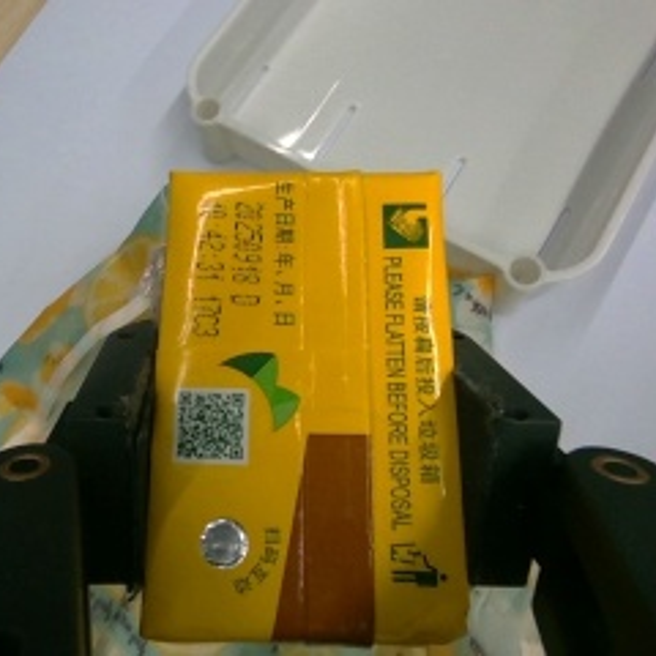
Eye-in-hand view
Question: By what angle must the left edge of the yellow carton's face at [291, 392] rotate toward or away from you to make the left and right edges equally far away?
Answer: Turn it 4 deg away from me

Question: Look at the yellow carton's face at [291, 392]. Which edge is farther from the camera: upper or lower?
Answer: Upper

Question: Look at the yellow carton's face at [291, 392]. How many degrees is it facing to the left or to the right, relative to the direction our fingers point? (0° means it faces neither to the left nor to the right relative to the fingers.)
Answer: 2 deg left

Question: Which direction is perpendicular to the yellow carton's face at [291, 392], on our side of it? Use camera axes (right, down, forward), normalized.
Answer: (0.12, -0.28, -0.95)

